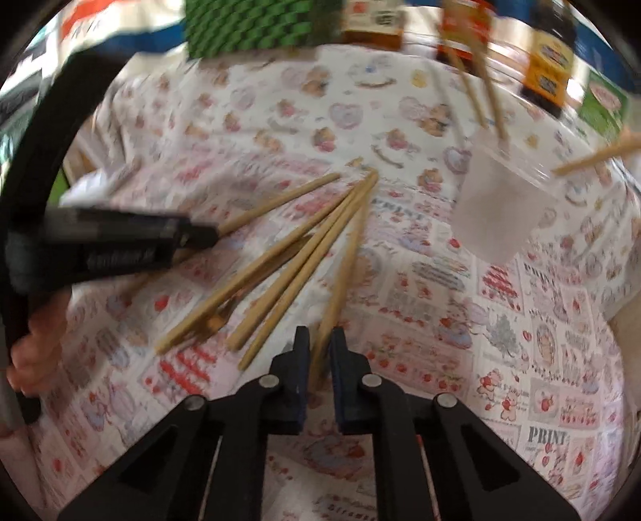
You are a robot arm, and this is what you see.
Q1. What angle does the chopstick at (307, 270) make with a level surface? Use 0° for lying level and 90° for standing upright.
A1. 1 degree

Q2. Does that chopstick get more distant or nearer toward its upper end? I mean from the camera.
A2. more distant

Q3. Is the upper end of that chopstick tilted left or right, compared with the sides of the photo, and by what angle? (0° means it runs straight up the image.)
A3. right by 35 degrees

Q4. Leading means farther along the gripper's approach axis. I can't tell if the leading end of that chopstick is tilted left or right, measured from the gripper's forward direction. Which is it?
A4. right

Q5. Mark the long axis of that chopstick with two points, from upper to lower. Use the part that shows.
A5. (376, 173) and (239, 368)

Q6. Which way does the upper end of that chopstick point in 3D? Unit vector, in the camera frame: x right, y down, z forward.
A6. [0.45, -0.65, 0.61]

